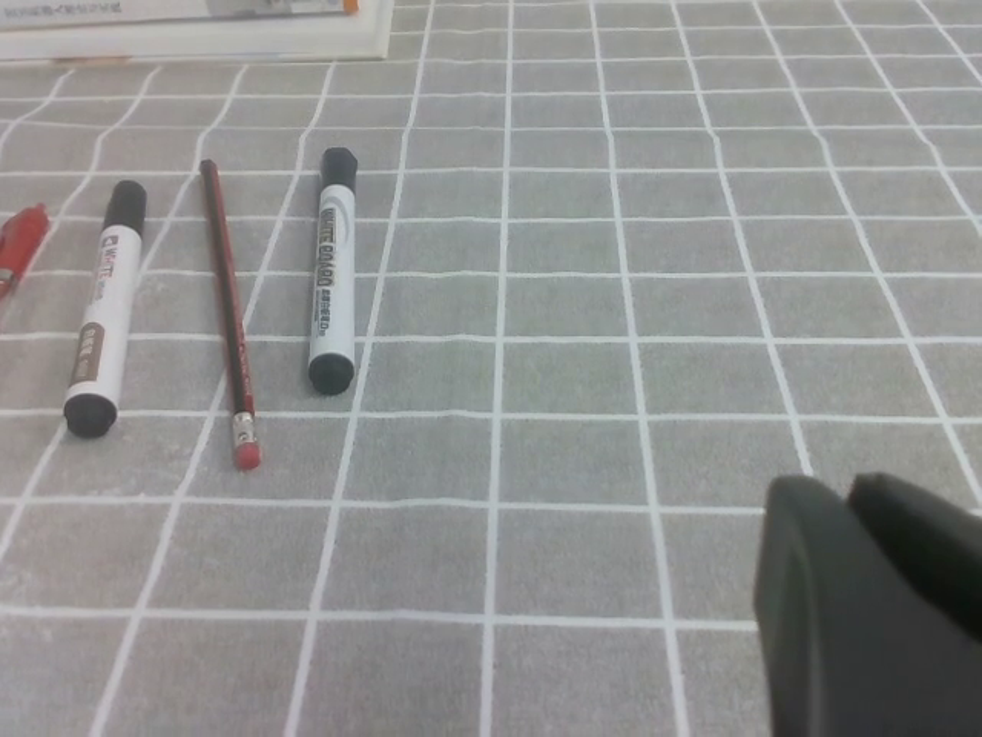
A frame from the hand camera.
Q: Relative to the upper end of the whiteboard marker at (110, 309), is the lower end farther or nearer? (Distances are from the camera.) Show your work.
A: Ends: lower (89, 437); upper (131, 181)
Axis, upper to lower (right, down, forward): x=0.20, y=0.65, z=-0.73
Result: nearer
